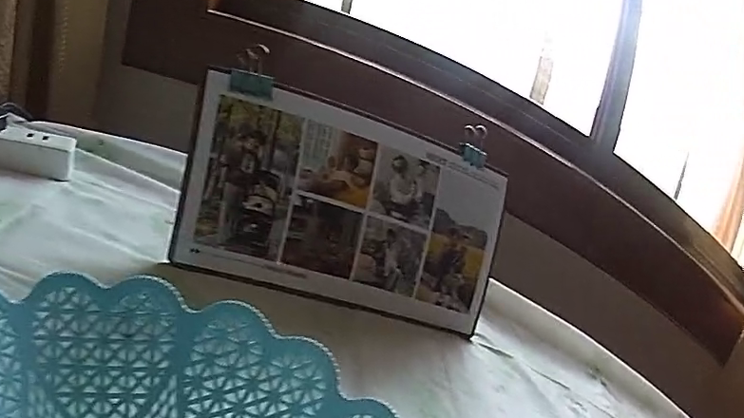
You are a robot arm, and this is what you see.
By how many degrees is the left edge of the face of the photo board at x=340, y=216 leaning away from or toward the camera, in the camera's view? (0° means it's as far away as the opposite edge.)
toward by 27 degrees
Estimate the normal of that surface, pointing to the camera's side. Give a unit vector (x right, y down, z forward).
[0.49, 0.09, -0.86]
